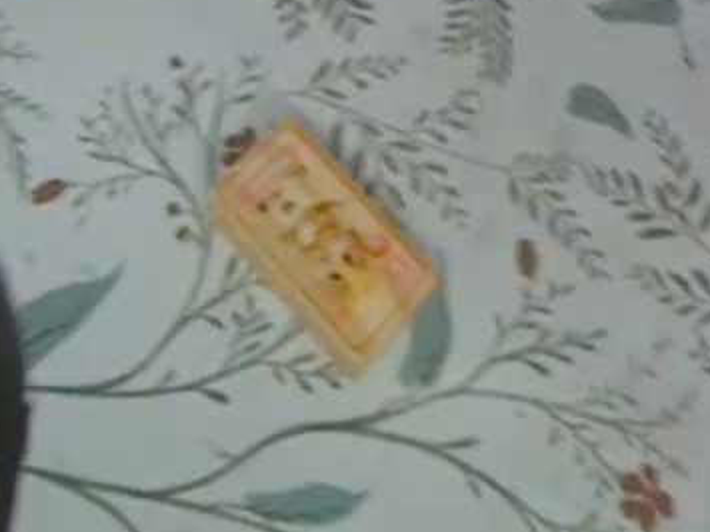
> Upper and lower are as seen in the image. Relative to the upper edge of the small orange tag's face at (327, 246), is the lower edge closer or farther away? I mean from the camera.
Closer
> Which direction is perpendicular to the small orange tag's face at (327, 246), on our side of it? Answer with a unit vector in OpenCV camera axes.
x=0.10, y=-0.35, z=-0.93
